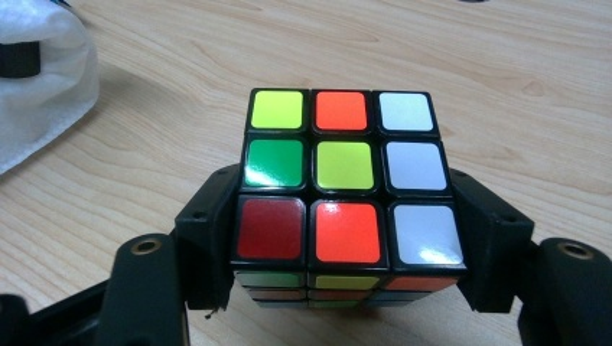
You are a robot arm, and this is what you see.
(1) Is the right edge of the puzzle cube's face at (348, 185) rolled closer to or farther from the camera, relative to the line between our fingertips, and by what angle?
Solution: 0°
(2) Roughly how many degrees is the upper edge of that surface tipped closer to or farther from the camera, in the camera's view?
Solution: 26° farther
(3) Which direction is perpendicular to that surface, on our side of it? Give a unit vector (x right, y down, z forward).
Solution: [0.01, -0.47, -0.88]
